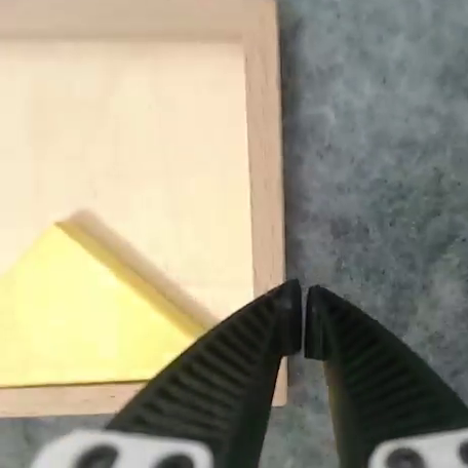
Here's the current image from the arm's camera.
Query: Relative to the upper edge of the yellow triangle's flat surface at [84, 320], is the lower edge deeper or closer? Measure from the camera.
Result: deeper
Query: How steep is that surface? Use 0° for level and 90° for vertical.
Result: 1°
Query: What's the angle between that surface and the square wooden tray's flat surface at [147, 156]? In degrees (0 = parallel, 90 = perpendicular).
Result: 1°
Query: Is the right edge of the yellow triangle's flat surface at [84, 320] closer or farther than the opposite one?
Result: closer
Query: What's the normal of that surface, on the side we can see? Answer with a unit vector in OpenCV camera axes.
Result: (-0.14, 0.16, -0.98)
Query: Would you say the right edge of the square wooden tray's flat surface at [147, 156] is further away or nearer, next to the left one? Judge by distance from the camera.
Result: nearer
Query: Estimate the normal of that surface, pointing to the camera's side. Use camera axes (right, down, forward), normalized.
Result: (-0.14, 0.17, -0.98)
